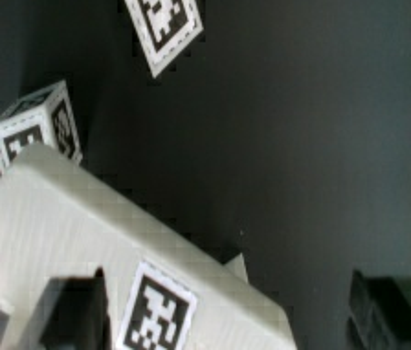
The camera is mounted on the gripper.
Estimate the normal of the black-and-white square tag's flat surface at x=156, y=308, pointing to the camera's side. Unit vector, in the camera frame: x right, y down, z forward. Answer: [0.08, 0.37, -0.93]
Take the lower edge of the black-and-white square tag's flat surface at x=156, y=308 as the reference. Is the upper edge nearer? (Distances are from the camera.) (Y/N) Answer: Y
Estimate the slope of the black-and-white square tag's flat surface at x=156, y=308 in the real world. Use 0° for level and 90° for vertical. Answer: 2°
